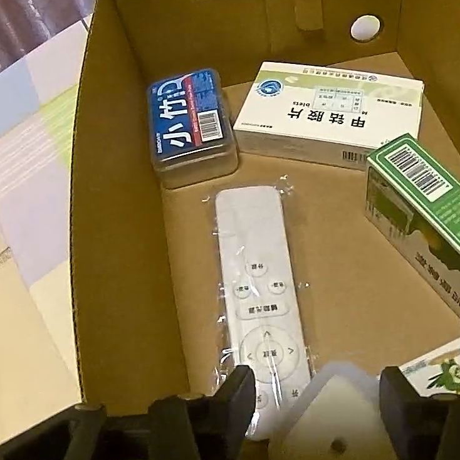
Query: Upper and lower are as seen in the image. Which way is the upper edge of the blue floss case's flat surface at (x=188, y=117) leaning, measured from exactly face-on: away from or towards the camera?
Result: away
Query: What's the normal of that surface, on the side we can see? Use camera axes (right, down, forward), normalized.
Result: x=-0.15, y=-0.50, z=-0.85
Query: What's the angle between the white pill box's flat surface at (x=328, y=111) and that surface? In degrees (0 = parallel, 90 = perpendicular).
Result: 4 degrees
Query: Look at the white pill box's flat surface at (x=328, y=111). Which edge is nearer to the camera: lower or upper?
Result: lower
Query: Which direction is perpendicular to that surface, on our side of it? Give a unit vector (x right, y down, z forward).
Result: x=-0.21, y=-0.49, z=-0.85
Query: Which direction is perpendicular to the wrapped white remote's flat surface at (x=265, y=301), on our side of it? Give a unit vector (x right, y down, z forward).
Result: x=-0.09, y=-0.45, z=-0.89
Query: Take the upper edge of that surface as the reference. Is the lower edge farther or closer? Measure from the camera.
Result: closer
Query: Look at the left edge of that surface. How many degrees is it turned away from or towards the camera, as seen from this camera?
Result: away by 2 degrees
